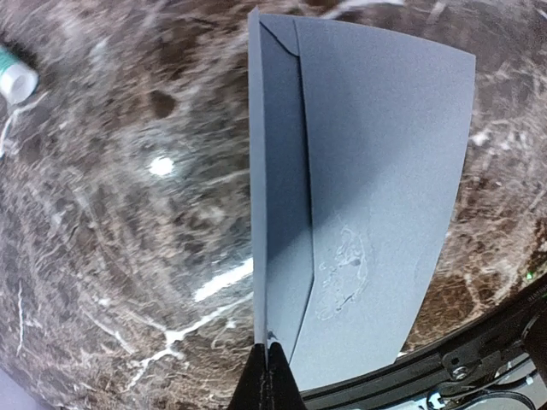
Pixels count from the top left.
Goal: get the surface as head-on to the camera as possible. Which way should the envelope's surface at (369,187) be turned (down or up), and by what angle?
turn it up by 20°
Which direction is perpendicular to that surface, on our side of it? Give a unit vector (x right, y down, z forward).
x=0.02, y=0.38, z=-0.93
